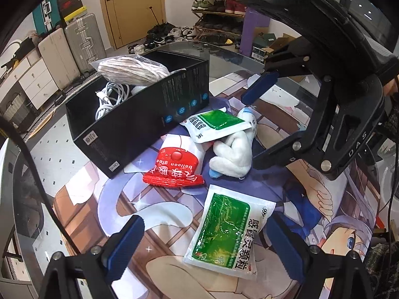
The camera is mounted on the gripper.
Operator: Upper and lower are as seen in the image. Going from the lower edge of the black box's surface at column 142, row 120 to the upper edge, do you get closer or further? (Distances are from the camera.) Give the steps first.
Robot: Normal (right, down, forward): x=0.71, y=0.54, z=-0.46
Result: Closer
